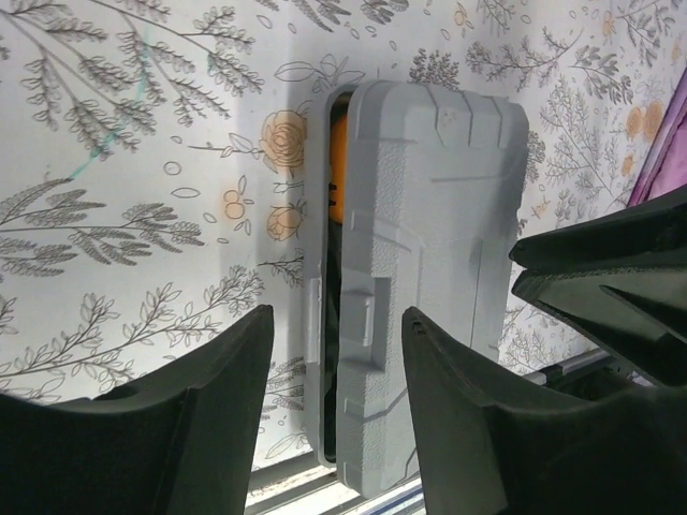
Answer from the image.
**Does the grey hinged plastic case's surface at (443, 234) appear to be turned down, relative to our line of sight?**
yes

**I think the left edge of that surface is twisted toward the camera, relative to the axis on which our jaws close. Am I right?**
yes

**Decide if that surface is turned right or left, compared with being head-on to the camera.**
right

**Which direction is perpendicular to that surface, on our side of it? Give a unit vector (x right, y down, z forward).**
(0.65, 0.22, -0.72)

